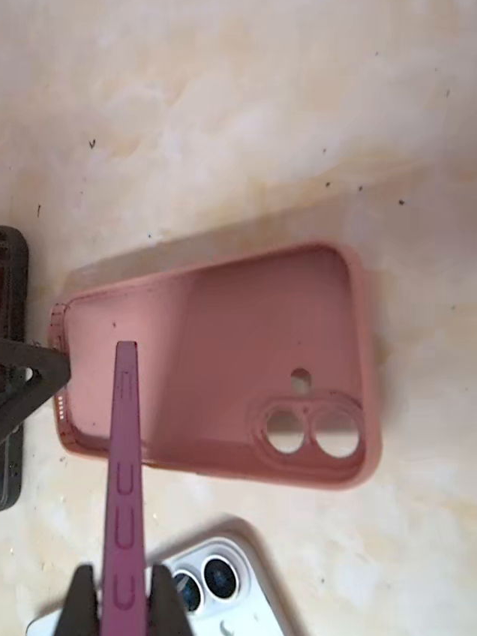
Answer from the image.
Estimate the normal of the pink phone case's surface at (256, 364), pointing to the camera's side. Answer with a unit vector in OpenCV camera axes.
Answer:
(-0.46, -0.03, -0.89)
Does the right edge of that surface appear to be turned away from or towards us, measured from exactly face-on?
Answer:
Towards us
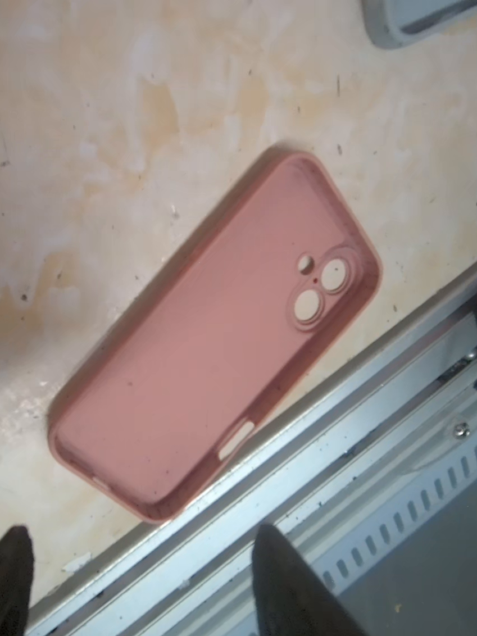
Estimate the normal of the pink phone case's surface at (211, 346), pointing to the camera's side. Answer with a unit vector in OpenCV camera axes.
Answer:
(0.50, 0.28, -0.82)
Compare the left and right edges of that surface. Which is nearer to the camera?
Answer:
The left edge
